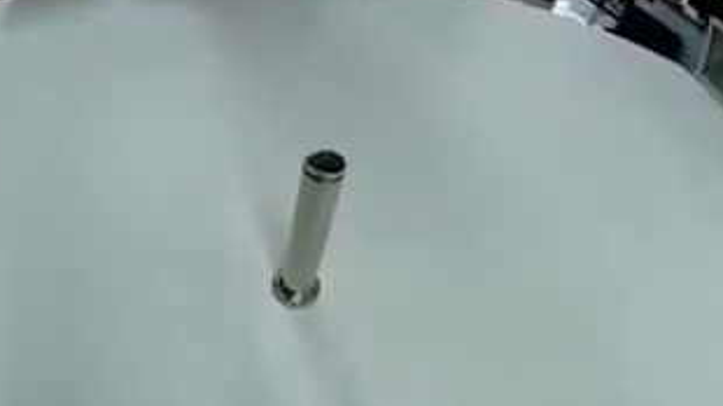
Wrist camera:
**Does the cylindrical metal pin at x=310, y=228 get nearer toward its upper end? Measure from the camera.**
yes

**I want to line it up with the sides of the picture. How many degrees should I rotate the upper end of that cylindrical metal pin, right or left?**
turn it 13° left

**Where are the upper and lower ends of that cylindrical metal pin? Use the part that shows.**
x=328, y=150 and x=291, y=307

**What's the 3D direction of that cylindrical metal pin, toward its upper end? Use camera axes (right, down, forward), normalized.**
x=0.24, y=-0.71, z=-0.66

